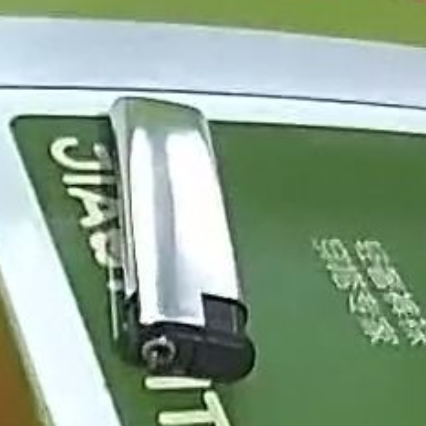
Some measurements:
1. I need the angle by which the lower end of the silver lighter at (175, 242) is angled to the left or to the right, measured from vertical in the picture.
7° to the right
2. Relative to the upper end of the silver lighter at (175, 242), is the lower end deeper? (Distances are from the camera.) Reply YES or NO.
NO
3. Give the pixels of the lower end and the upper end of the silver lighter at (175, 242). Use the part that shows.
(190, 389) and (156, 95)
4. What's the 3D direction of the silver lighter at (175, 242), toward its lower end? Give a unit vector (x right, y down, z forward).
x=0.09, y=0.63, z=-0.77
